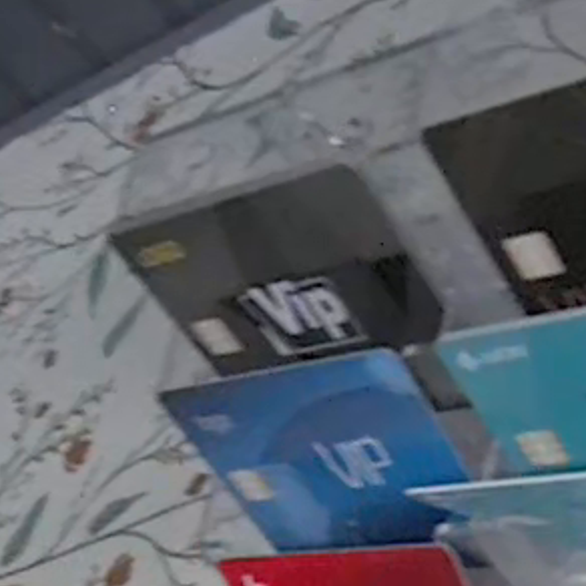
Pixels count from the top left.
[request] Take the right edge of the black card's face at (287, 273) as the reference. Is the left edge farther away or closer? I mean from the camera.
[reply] farther away
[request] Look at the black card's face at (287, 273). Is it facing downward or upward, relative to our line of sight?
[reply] down
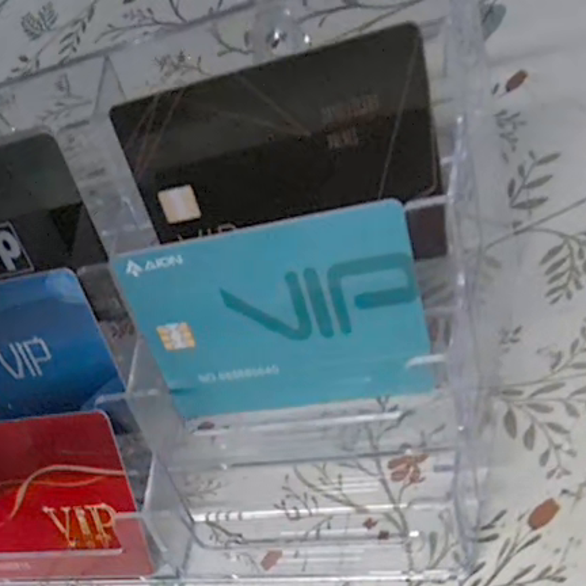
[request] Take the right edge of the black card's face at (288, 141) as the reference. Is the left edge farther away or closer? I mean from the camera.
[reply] farther away
